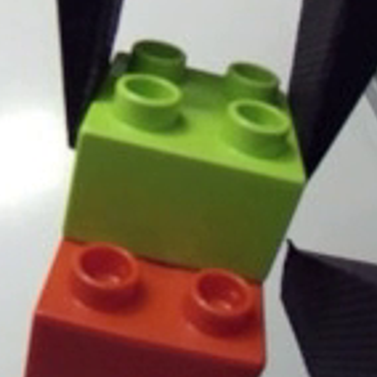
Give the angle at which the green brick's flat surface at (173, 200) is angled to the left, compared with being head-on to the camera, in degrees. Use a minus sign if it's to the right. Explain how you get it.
Normal (right, down, forward): (-0.04, 0.54, -0.84)
Result: 4

